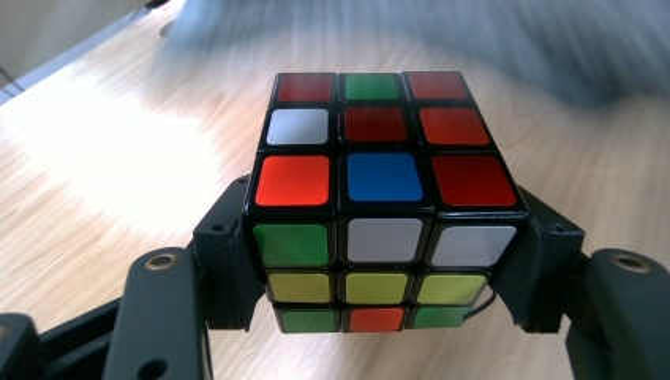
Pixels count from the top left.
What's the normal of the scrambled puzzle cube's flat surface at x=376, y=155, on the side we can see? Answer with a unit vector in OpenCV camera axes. [-0.02, -0.62, -0.78]
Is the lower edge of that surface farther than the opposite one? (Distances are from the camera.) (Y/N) N
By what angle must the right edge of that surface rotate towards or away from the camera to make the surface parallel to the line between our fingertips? turn it away from the camera by 1 deg
